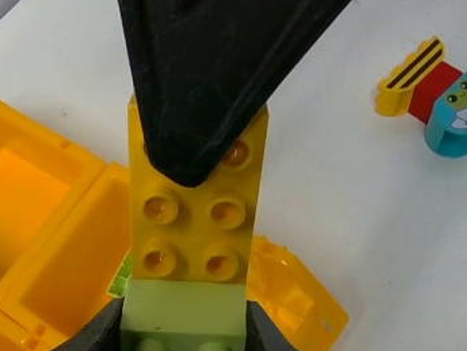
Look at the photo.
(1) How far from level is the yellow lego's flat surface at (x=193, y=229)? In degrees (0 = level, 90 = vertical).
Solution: 55 degrees
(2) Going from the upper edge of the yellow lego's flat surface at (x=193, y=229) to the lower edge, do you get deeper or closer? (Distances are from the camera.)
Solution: deeper
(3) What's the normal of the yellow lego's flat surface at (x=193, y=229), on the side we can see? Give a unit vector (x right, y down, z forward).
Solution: x=0.03, y=0.41, z=-0.91
